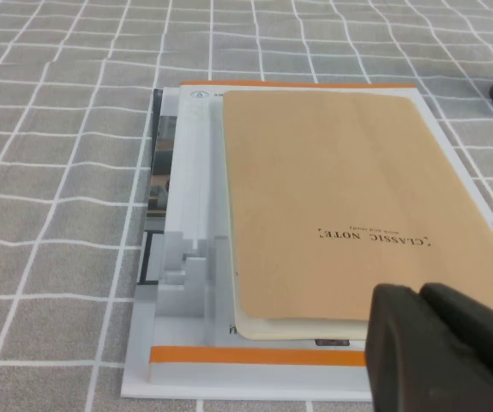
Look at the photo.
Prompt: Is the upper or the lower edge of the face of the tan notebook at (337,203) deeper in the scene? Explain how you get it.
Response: Normal (right, down, forward): x=0.07, y=-0.78, z=-0.62
Result: upper

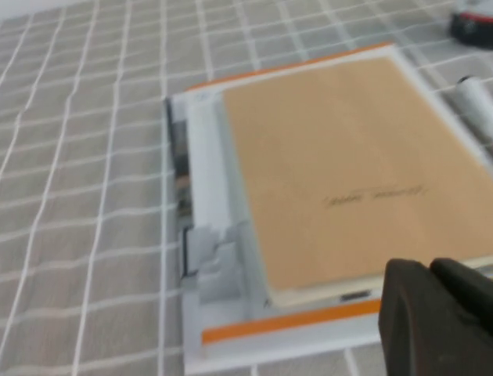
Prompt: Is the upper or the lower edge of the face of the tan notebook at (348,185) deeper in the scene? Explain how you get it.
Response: Normal (right, down, forward): x=-0.15, y=-0.75, z=-0.64
Result: upper

